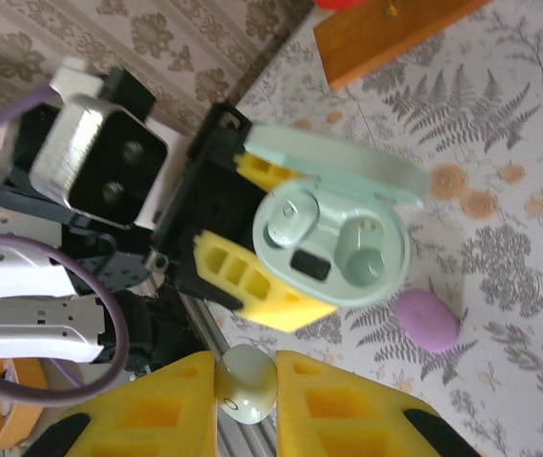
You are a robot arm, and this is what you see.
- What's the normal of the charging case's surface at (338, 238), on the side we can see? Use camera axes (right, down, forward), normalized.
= x=-0.44, y=-0.11, z=-0.89
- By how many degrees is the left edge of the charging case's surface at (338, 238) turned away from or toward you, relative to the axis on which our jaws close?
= 31° away
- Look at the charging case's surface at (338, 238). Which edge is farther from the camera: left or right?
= left
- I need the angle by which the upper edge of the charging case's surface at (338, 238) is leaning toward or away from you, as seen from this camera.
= 5° away
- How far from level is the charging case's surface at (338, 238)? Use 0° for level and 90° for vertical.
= 14°
